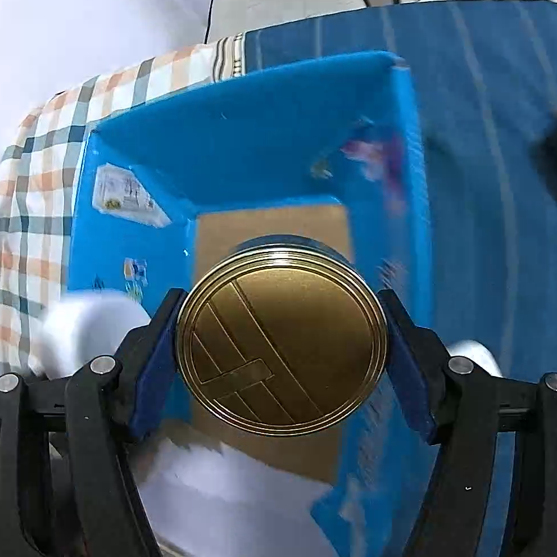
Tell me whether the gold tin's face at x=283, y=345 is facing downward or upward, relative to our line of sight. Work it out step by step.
Normal (right, down, forward): [-0.03, 0.20, -0.98]
Result: down
